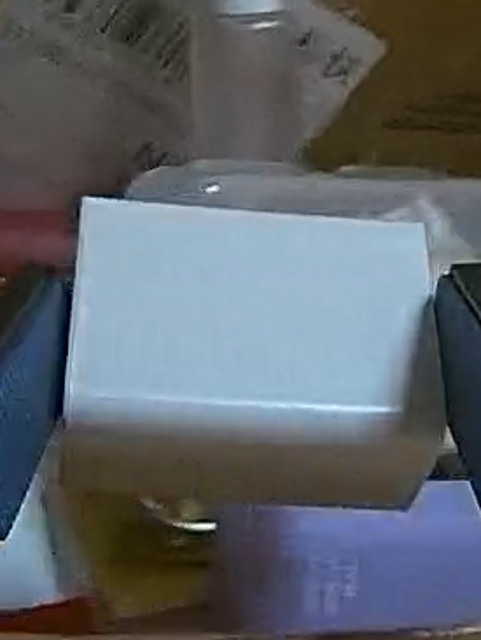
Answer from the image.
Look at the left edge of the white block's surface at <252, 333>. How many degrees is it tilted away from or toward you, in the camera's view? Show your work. Normal (right, down, forward): x=0.06, y=-0.36, z=-0.93
Result: 4° toward me
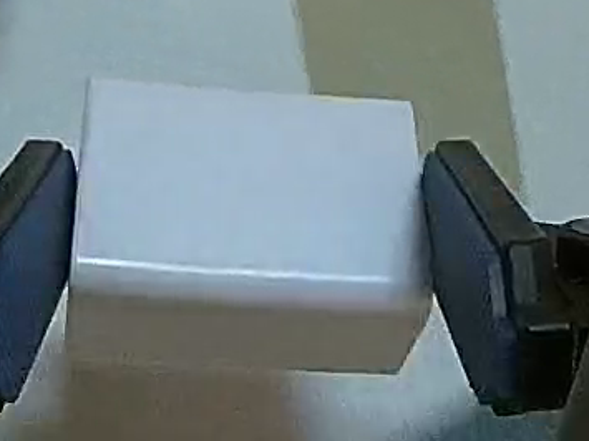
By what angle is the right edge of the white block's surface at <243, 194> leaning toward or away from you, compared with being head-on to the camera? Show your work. Normal (right, down, forward): x=0.10, y=-0.55, z=-0.83
Result: 5° away from me
